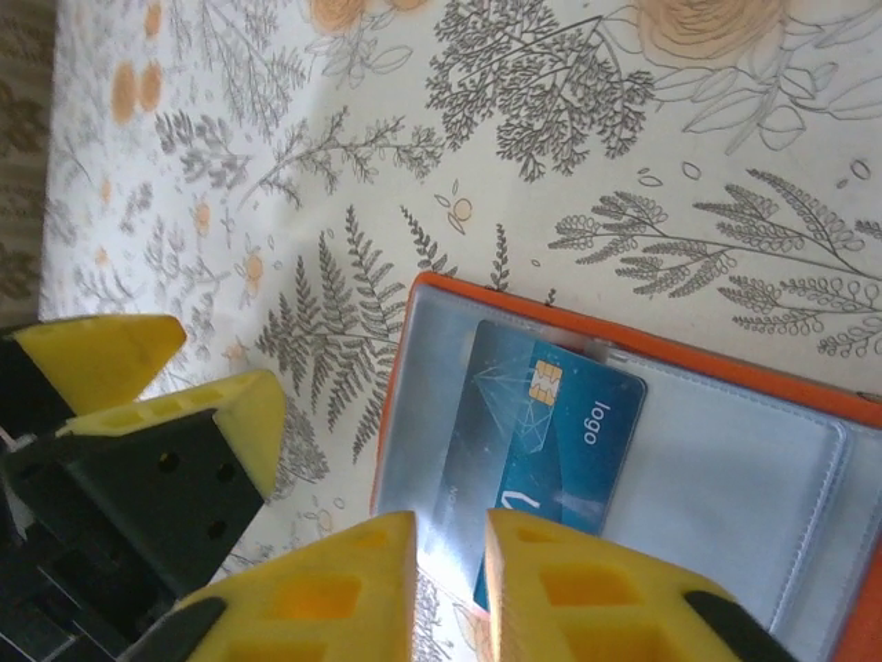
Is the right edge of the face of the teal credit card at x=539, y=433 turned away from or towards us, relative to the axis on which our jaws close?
towards
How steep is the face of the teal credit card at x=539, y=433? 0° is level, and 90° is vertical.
4°
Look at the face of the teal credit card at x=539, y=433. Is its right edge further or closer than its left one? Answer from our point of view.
closer
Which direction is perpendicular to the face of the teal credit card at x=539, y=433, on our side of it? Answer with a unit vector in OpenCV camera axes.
[-0.66, -0.01, -0.75]
